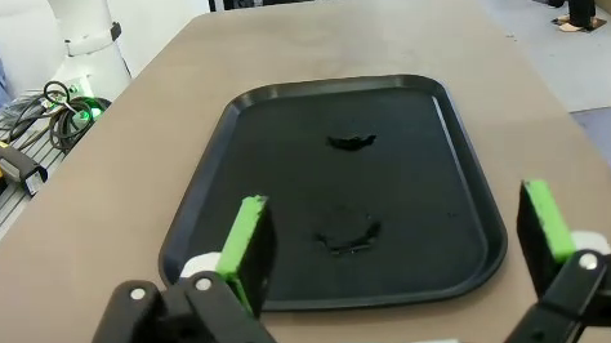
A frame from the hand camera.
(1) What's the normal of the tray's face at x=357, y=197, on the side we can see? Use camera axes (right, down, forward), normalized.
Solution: x=-0.14, y=-0.80, z=-0.59
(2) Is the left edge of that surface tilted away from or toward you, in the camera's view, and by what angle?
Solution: Away by 7°
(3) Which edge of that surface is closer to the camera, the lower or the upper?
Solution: Lower
